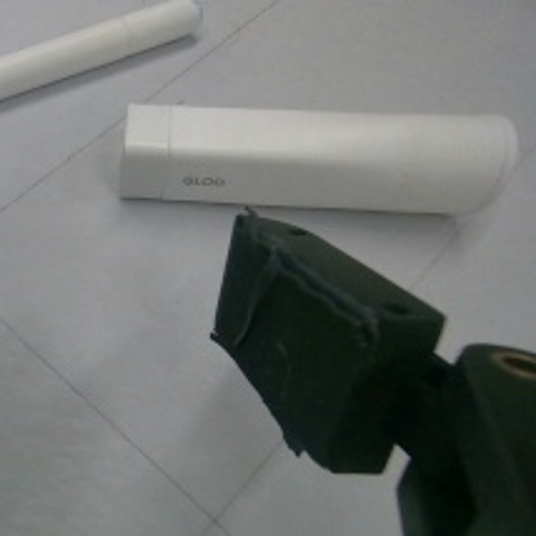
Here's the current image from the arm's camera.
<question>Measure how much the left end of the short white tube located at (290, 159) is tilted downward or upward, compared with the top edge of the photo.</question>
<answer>Upward by 2 degrees</answer>
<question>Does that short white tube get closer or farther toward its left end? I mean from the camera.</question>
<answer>Closer</answer>
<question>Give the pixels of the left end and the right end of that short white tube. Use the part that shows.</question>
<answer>(121, 152) and (513, 167)</answer>
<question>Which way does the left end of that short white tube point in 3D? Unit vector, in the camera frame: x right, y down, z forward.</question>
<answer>[-0.96, -0.09, -0.25]</answer>
